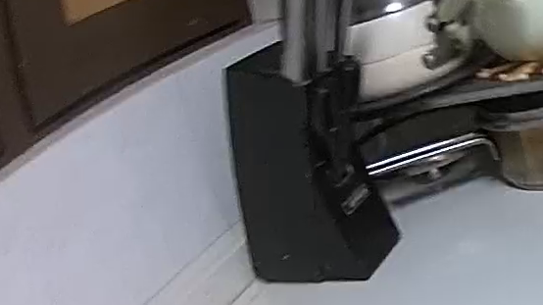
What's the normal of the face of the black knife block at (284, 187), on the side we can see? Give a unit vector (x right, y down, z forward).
x=-0.63, y=0.43, z=-0.65

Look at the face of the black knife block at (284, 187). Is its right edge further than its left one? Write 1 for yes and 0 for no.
0

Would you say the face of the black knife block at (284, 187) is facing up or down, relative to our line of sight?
Down

